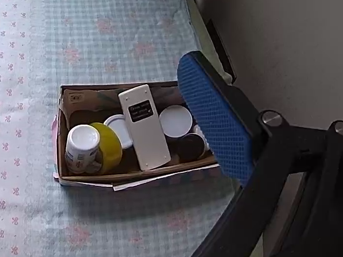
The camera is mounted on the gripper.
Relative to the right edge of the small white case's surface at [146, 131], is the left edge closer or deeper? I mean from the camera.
Closer.
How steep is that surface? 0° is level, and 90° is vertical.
24°.
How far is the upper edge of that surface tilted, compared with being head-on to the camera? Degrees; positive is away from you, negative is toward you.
-7
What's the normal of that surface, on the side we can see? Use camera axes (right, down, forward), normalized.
x=0.27, y=0.10, z=-0.96
